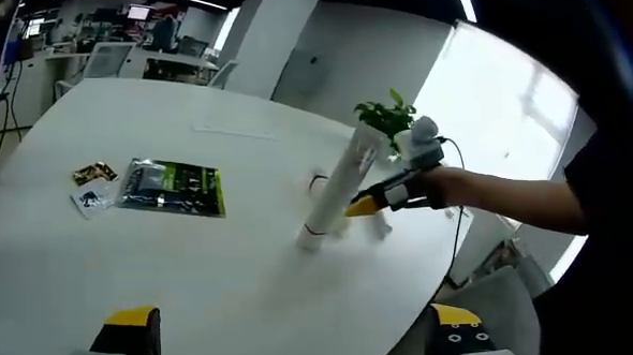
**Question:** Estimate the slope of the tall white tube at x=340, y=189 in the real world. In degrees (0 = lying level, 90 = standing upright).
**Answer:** 89°

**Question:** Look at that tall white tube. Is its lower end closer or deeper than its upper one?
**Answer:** Deeper

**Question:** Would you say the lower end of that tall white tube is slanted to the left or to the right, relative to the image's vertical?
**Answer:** Left

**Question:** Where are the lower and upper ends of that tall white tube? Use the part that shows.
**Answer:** x=303, y=248 and x=375, y=128

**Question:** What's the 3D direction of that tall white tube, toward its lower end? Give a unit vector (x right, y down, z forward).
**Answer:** (-0.44, 0.83, 0.35)

